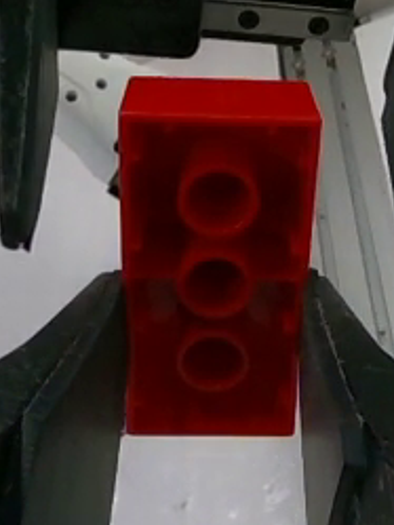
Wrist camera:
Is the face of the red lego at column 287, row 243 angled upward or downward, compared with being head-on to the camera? Downward
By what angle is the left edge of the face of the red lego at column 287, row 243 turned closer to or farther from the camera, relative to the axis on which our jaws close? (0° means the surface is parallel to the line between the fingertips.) Closer to the camera by 2°
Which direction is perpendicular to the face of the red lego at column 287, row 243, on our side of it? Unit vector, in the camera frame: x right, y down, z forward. x=-0.03, y=0.48, z=-0.88
